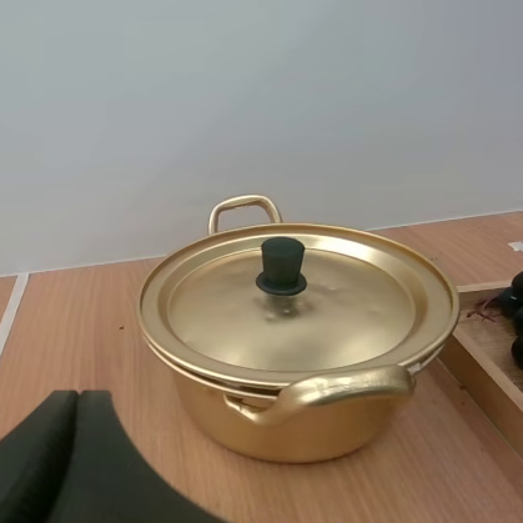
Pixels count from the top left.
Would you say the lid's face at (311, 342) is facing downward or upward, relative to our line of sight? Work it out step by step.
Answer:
Normal (right, down, forward): [-0.05, -0.87, -0.48]
Result: upward
